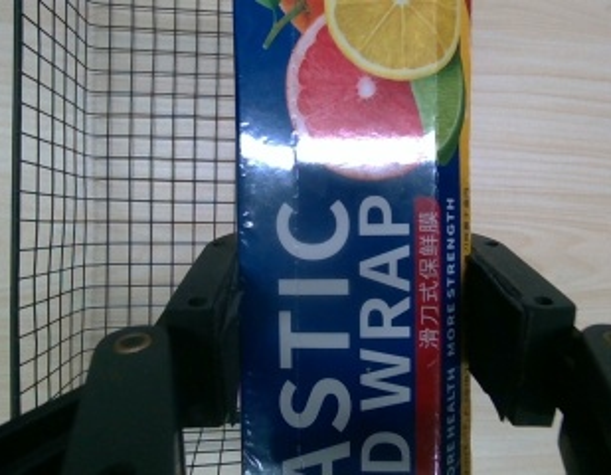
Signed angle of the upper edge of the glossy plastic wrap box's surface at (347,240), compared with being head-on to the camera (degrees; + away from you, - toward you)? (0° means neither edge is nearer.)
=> 1
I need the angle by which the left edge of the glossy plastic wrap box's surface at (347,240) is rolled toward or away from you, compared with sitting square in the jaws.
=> 1° toward.
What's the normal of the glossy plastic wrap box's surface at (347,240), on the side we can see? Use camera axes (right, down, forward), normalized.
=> [0.01, -0.03, -1.00]
